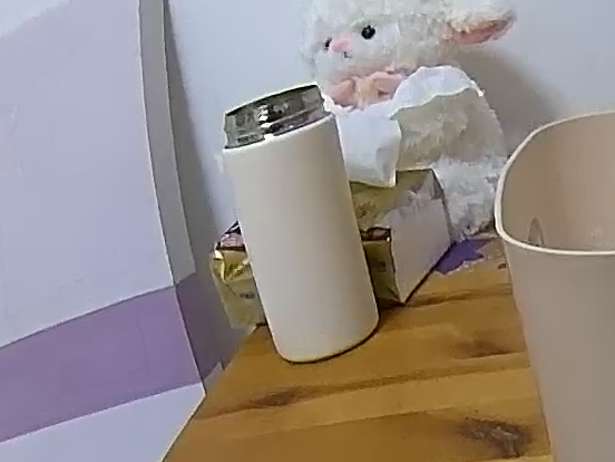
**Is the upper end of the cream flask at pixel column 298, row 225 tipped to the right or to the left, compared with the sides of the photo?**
to the left

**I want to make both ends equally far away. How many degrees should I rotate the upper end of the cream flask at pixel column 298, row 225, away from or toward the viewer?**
turn it 16 degrees away from the viewer

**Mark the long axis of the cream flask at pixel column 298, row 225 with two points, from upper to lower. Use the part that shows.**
column 267, row 94 and column 335, row 356

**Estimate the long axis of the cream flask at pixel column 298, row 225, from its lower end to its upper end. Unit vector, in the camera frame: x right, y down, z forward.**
(-0.28, -0.92, -0.28)

